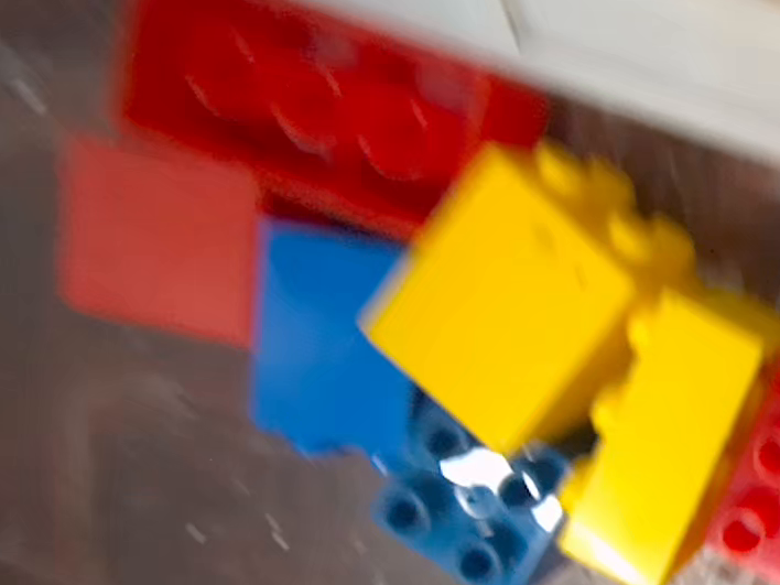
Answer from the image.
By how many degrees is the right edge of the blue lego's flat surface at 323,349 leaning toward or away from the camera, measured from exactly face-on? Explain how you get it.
Normal (right, down, forward): (-0.64, 0.04, -0.76)
Result: 43° toward the camera
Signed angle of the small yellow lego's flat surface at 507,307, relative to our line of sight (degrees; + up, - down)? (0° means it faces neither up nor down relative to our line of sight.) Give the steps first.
Normal (right, down, forward): (-0.64, 0.05, -0.77)
Result: -4
